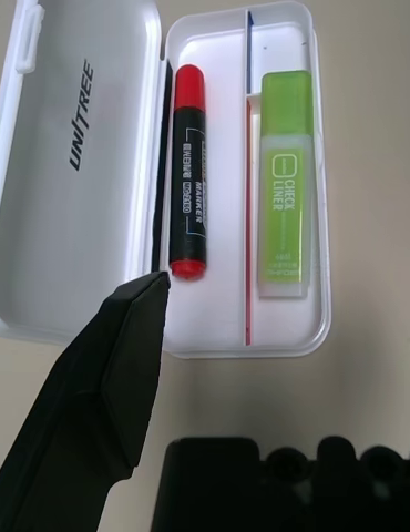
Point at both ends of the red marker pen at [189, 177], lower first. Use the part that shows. [188, 279] and [189, 65]
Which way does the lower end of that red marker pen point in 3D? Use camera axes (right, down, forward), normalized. [0.01, 0.95, -0.31]
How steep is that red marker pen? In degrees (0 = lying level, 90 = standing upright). 0 deg.
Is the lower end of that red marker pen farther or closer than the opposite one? Closer.
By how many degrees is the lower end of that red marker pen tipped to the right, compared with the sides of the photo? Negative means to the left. 0
